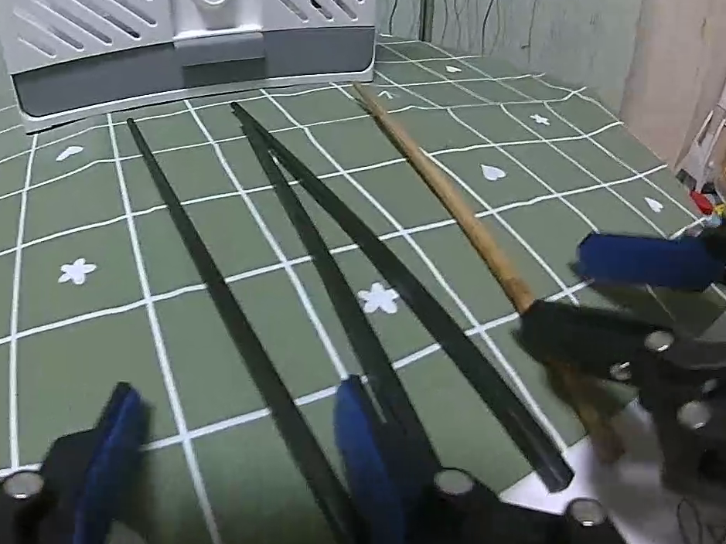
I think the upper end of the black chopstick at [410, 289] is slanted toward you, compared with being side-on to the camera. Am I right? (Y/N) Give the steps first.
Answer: Ends: upper [231, 105]; lower [566, 487]
Axis, lower to upper (right, down, forward): x=-0.54, y=-0.62, z=0.57
Result: N
